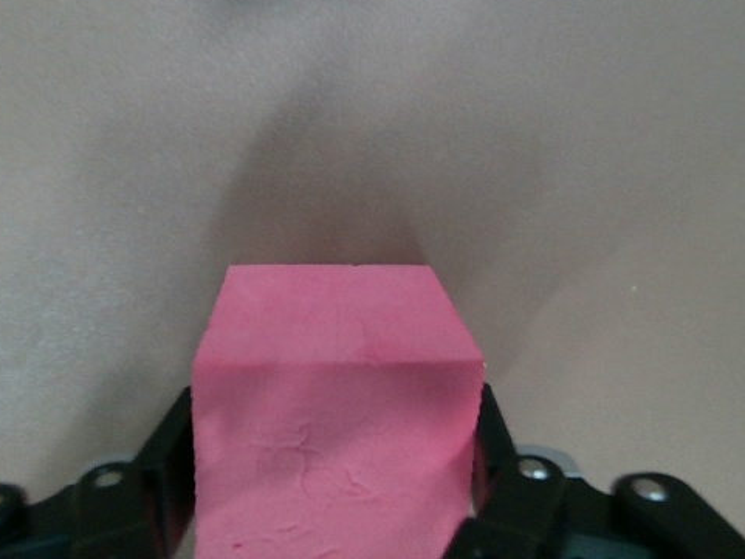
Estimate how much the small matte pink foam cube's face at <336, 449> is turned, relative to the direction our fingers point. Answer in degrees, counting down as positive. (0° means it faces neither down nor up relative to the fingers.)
3

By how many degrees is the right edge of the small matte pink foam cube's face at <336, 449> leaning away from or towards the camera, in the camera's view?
5° away

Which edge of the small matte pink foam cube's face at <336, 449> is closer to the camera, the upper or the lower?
upper

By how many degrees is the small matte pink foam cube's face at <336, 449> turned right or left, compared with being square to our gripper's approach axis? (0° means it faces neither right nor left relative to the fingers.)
7° right

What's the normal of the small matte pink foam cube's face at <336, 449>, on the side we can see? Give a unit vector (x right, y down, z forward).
x=0.12, y=0.30, z=-0.94

